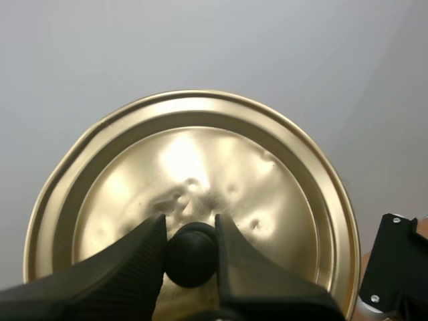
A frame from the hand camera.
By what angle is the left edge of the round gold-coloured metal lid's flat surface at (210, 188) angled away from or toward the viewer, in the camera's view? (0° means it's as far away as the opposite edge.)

4 deg away from the viewer.

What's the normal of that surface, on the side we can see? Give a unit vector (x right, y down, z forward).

x=-0.05, y=-0.13, z=-0.99

